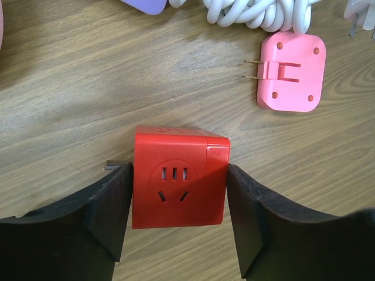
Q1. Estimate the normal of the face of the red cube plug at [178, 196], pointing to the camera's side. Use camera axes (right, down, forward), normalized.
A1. [0.20, 0.17, -0.96]

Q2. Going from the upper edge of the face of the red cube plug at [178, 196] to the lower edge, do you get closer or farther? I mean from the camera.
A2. farther

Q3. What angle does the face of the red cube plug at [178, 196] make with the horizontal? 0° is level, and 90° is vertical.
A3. 2 degrees

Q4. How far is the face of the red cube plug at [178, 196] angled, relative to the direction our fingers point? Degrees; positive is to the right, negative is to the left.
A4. 16

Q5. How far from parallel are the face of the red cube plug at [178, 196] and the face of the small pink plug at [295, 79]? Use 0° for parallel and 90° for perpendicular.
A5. 1 degree

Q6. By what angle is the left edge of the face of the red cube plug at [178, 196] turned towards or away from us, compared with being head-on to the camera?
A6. towards by 11 degrees

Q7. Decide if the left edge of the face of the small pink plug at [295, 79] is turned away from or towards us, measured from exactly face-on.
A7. towards

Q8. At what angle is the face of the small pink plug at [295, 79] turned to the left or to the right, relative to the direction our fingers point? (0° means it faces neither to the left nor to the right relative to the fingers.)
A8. right by 15 degrees

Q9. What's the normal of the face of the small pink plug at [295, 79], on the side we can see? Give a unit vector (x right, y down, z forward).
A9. [0.19, 0.15, -0.97]

